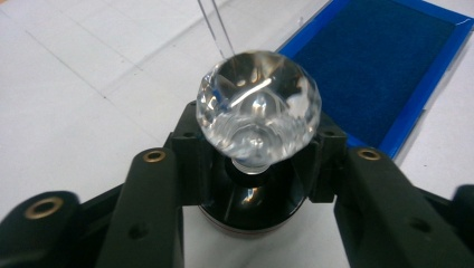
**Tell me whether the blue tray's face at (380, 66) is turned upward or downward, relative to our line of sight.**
Upward

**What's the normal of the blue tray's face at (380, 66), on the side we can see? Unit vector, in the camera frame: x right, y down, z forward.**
(-0.02, -0.47, -0.88)

